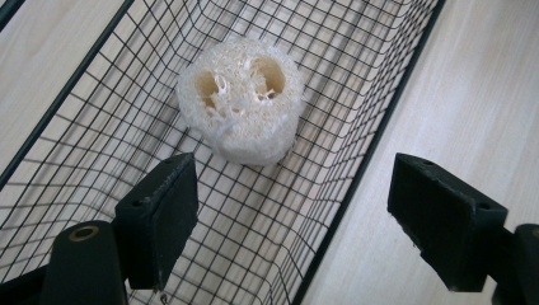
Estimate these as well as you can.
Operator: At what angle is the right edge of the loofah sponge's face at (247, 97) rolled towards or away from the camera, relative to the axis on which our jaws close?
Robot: 2° away from the camera
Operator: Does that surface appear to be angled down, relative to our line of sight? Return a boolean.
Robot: False
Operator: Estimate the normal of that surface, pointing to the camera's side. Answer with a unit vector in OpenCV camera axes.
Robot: [0.03, -0.38, -0.93]
